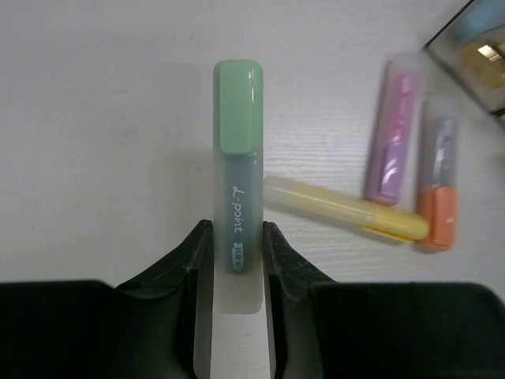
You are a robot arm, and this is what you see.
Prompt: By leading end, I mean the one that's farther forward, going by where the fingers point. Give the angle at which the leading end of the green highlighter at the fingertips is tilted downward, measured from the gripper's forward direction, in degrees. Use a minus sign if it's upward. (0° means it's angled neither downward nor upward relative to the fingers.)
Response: -43

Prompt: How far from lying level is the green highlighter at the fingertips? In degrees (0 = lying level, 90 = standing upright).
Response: 11°

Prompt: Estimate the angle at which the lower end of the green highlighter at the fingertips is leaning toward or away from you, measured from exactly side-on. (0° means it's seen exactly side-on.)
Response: 4° away

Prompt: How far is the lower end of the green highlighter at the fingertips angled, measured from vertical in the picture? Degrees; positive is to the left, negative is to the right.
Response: 1

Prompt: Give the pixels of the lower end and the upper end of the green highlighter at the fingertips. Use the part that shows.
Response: [235, 313] and [240, 60]

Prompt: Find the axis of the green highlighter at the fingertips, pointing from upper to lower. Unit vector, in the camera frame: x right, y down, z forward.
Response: [-0.02, 1.00, 0.06]

